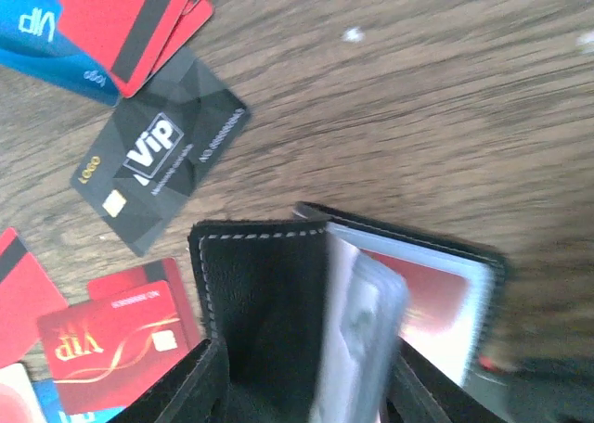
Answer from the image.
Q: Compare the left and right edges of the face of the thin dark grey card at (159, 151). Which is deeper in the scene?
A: left
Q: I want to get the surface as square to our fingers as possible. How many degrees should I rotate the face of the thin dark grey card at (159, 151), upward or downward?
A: turn it down by 19°
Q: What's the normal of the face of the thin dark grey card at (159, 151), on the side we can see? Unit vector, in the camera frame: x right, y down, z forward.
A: (-0.28, 0.06, -0.96)
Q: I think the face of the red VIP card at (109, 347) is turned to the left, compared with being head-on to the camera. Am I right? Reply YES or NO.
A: YES
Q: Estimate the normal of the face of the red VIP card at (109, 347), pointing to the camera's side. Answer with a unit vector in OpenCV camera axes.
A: (-0.28, 0.05, -0.96)
